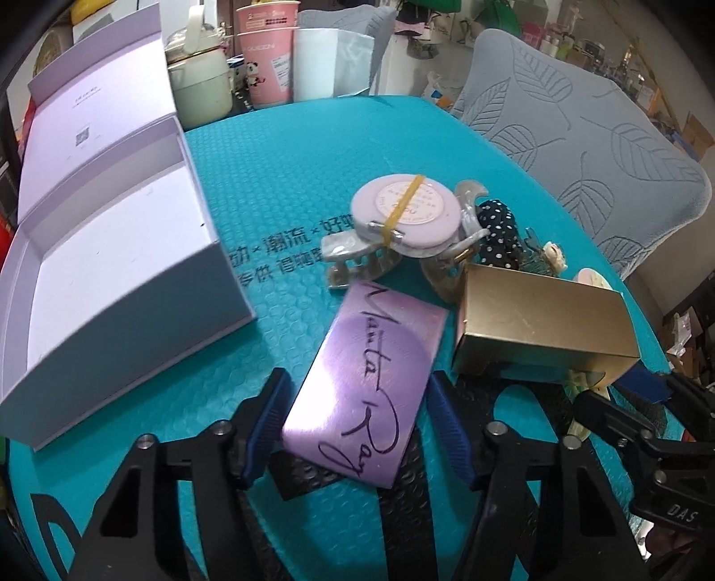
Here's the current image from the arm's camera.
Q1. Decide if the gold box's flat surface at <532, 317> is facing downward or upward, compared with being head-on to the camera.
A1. Up.

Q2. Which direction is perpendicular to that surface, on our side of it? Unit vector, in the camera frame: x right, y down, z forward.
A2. [-0.13, -0.62, -0.77]

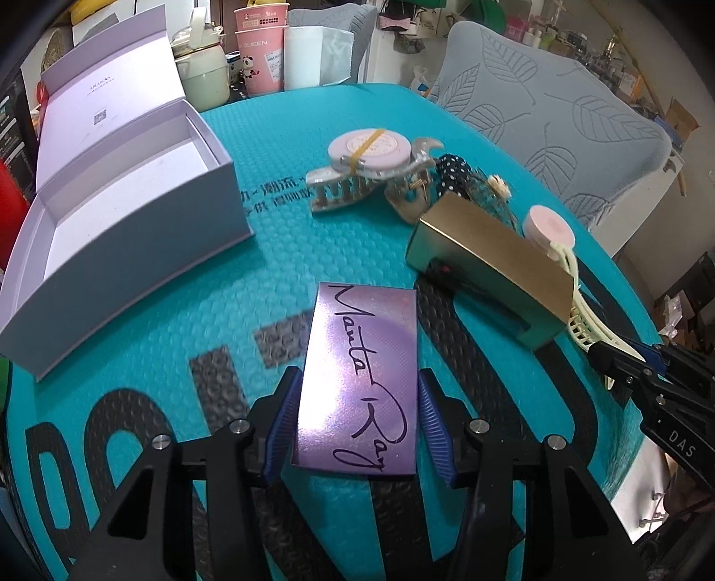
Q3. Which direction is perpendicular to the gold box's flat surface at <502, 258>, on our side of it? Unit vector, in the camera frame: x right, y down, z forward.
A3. [0.09, -0.53, -0.84]

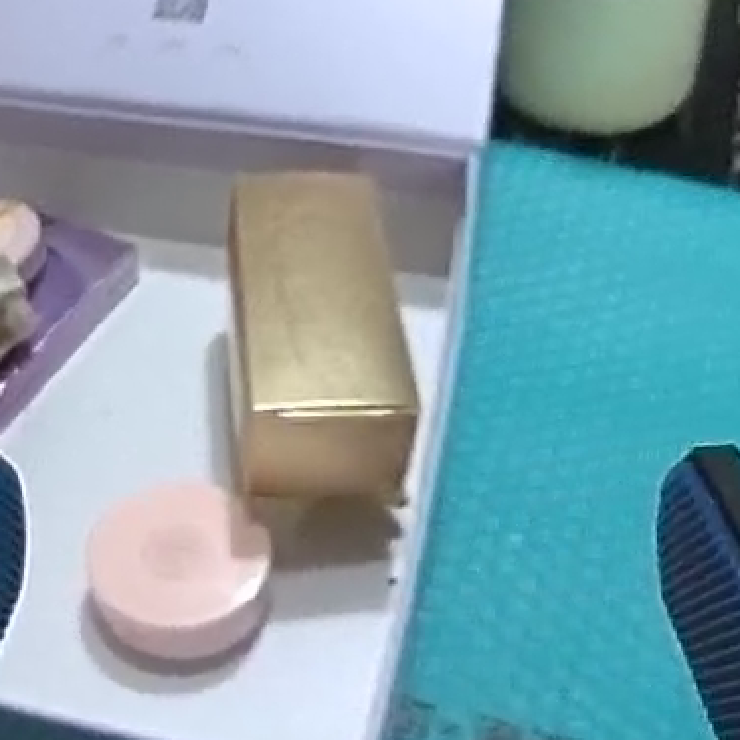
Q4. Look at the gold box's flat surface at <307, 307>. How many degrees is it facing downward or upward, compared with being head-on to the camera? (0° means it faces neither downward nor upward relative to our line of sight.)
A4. Up by 46°.

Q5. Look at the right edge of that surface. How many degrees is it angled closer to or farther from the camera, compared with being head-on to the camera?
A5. Farther by 3°.

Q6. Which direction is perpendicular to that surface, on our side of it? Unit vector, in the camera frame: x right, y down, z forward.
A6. [0.07, -0.69, -0.72]

